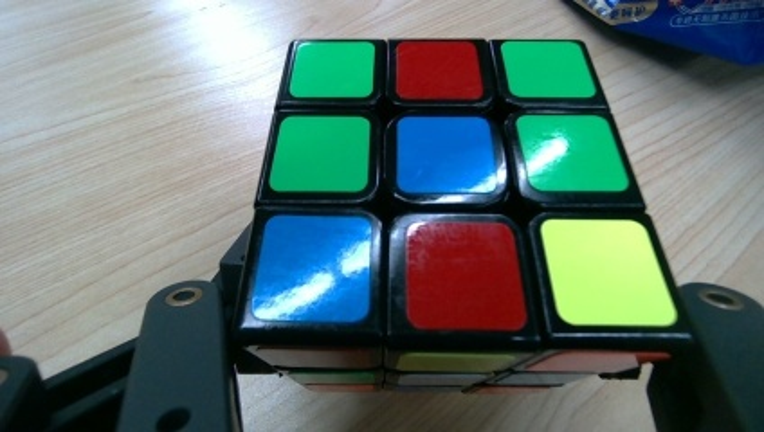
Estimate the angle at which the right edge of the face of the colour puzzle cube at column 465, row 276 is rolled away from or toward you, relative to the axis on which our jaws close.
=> Toward me by 1 deg
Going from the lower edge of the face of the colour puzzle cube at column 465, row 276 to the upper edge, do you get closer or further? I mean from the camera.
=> Further
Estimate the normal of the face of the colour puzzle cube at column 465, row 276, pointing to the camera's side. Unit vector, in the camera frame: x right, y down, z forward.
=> (-0.02, -0.47, -0.88)
